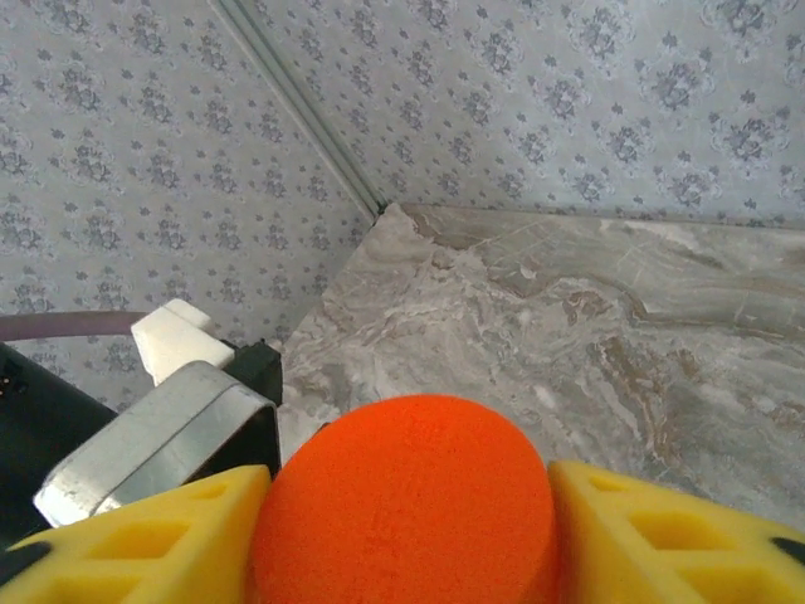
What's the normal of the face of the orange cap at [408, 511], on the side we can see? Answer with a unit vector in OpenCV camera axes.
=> (-0.11, -0.78, -0.62)
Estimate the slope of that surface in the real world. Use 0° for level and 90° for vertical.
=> 23°.
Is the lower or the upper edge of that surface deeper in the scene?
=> Upper.
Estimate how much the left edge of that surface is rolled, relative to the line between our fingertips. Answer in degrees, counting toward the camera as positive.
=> -5
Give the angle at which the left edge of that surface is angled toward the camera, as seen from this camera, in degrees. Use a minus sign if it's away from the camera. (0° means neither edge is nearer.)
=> -7
